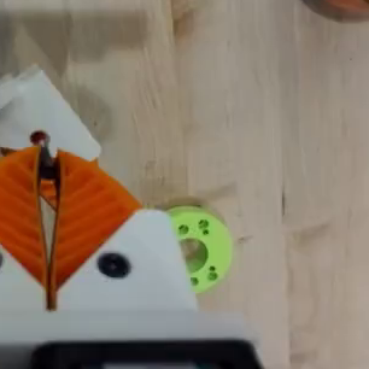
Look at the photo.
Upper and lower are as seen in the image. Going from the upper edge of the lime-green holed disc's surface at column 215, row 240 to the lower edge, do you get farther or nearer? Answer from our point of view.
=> farther
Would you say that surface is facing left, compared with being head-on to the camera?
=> no
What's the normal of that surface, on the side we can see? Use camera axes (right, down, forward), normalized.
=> [0.37, 0.32, -0.87]
